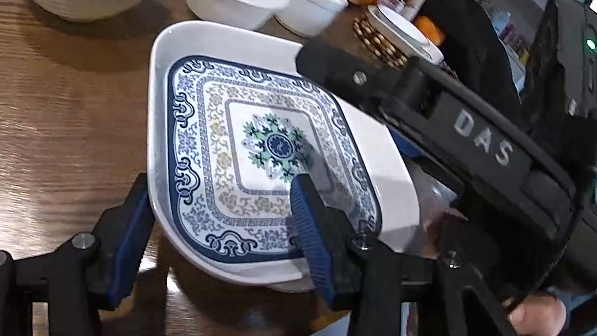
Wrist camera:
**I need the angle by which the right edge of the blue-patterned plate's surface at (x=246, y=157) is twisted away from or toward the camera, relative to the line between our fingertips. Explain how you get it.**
Normal (right, down, forward): (0.55, -0.46, -0.69)
Line between the fingertips: (0.97, -0.02, 0.23)
Result: away by 23°

